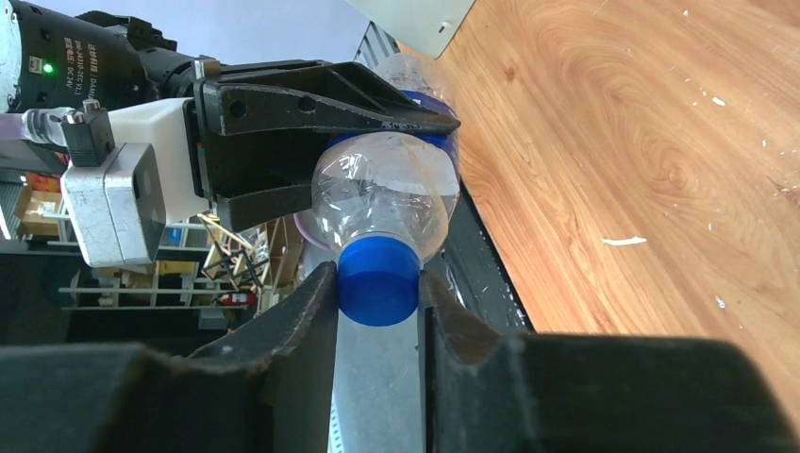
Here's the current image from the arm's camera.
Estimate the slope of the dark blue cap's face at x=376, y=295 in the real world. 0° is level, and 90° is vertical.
66 degrees
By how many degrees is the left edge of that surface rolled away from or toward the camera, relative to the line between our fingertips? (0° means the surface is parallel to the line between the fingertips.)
1 degree toward the camera
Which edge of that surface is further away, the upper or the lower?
the lower edge
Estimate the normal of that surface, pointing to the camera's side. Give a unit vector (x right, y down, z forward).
(0.02, 0.39, -0.92)
